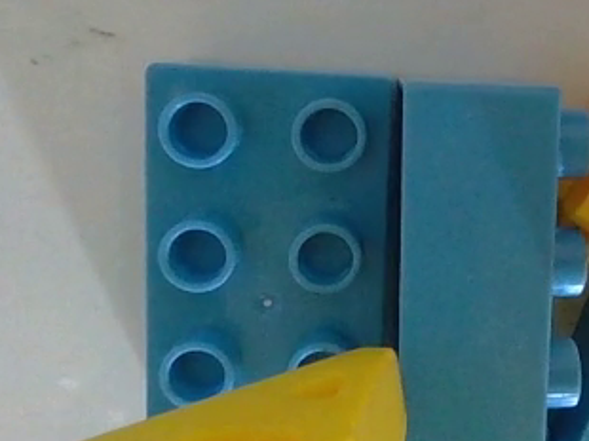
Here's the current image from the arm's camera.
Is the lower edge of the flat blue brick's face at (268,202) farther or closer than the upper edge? farther
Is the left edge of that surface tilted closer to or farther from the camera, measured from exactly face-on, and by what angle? farther by 9°
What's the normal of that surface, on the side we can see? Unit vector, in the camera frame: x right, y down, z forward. x=-0.12, y=0.21, z=-0.97
